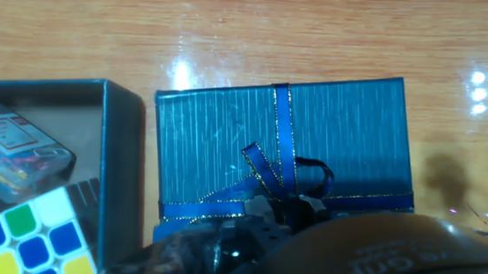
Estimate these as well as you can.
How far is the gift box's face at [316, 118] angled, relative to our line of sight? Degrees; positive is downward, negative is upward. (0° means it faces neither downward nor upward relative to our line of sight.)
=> -3
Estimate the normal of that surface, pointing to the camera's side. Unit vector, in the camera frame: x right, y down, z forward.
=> (0.04, 0.00, -1.00)
